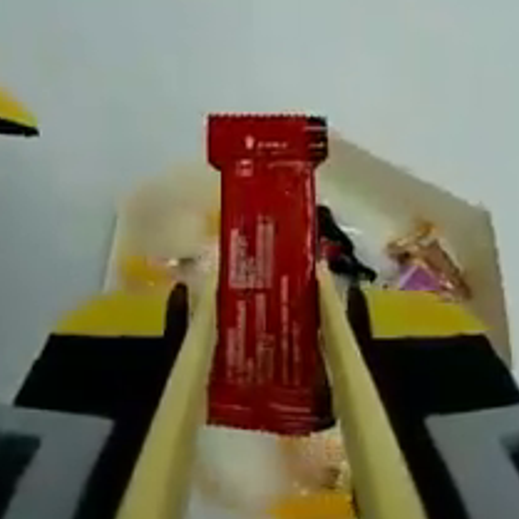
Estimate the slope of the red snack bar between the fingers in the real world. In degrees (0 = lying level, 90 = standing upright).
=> 4 degrees
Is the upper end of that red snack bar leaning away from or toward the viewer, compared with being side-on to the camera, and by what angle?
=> 25 degrees away
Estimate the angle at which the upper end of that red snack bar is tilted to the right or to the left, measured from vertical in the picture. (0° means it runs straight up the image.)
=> 0 degrees
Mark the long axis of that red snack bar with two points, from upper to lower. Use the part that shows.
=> column 266, row 114 and column 268, row 434
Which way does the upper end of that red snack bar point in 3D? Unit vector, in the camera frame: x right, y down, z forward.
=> [0.00, -0.91, 0.41]
